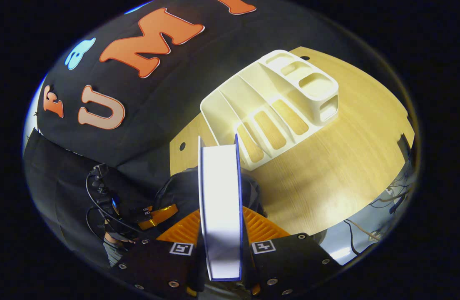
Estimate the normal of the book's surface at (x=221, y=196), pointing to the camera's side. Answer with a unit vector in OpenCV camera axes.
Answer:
x=0.03, y=-0.27, z=-0.96
